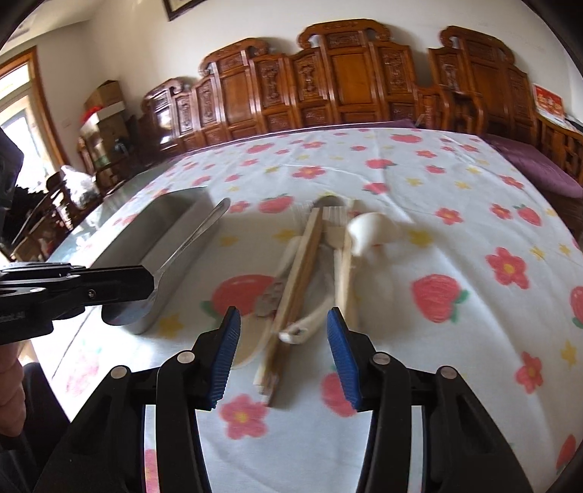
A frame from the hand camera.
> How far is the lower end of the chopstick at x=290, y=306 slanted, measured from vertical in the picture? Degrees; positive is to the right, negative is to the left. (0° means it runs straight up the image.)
-18
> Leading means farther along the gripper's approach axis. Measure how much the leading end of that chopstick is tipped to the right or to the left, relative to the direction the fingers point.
Right by 19 degrees.
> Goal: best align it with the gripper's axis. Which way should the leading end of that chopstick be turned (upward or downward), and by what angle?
Turn it down by 34 degrees.
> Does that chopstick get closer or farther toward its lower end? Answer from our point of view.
Closer.
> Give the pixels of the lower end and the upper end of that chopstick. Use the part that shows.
x=257, y=402 and x=319, y=208
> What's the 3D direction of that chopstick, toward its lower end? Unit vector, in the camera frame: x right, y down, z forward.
(-0.26, 0.70, -0.67)
